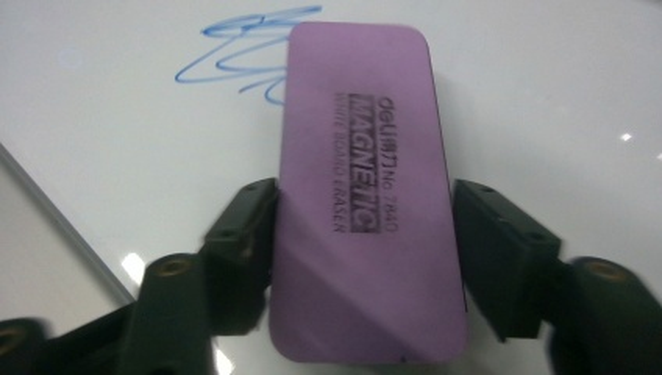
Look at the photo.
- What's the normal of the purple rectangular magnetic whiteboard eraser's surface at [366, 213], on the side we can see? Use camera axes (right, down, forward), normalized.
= (0.02, -0.34, -0.94)
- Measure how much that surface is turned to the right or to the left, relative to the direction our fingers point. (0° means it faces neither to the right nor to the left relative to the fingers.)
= 0 degrees.
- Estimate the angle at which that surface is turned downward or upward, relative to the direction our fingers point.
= 38 degrees up.
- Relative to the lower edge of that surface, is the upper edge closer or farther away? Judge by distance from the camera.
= Farther away.
